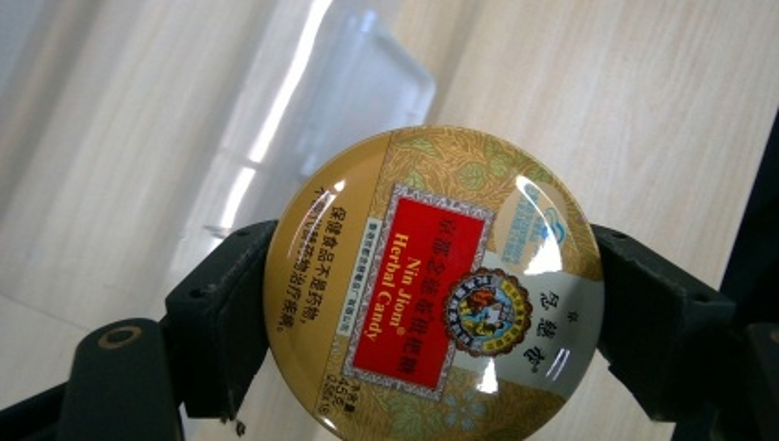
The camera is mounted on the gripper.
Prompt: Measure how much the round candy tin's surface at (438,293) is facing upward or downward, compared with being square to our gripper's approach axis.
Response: Up by 16°.

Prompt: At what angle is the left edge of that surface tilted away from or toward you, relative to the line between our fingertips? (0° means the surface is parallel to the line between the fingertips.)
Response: Away by 1°.

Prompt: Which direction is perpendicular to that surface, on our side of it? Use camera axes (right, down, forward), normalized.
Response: (-0.01, 0.02, -1.00)

